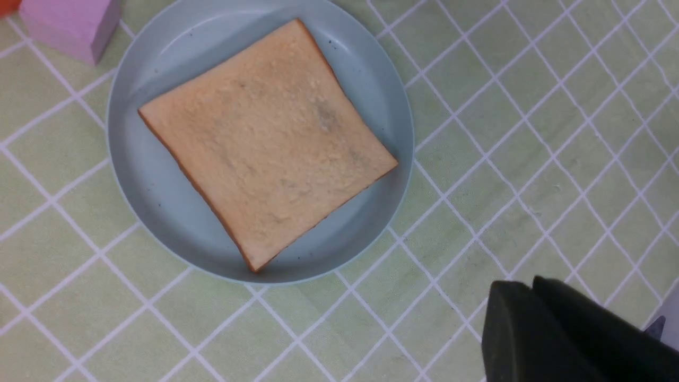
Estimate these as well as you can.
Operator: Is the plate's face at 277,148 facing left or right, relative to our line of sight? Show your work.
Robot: Normal (right, down, forward): [0.30, -0.14, -0.94]
Result: Right.
